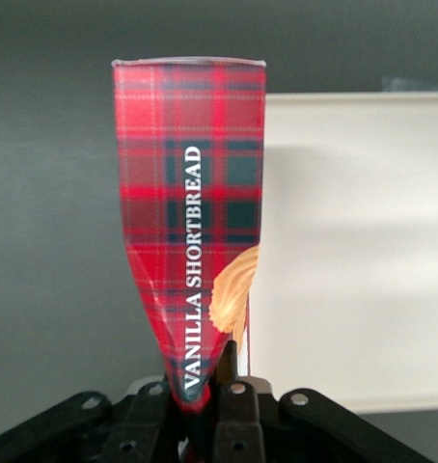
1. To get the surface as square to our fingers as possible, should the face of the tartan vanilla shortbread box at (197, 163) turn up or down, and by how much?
turn it up by 1°
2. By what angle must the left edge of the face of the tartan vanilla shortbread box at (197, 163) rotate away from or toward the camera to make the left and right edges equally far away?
turn it toward the camera by 5°
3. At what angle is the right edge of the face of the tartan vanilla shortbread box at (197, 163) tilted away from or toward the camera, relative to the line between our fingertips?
toward the camera by 1°
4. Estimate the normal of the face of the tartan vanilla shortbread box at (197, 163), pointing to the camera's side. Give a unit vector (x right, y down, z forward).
[-0.03, 0.17, -0.98]
